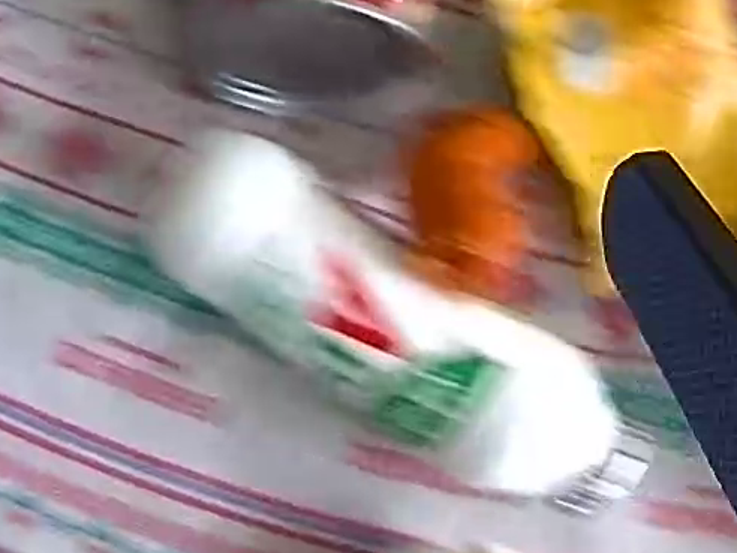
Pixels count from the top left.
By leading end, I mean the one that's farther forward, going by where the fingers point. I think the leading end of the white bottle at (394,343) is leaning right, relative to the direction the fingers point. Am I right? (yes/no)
no
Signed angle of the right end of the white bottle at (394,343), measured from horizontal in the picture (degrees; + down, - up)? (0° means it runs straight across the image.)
33
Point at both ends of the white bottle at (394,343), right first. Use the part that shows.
(634,487) and (162,181)
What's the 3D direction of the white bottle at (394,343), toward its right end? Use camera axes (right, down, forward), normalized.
(0.82, 0.57, -0.02)
